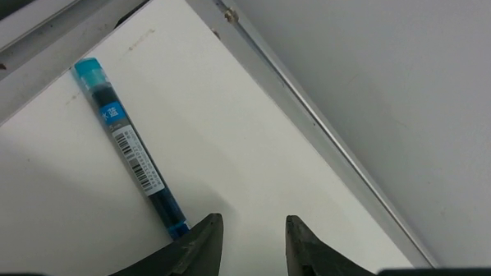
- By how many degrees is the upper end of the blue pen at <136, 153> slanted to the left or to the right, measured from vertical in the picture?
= 30° to the left
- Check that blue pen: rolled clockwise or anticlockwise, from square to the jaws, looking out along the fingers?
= anticlockwise
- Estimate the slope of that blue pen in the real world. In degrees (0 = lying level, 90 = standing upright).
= 1°
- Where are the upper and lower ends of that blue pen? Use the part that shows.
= <83, 59> and <183, 235>
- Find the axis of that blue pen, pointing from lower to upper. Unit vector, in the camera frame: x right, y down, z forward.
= x=-0.45, y=-0.89, z=-0.02
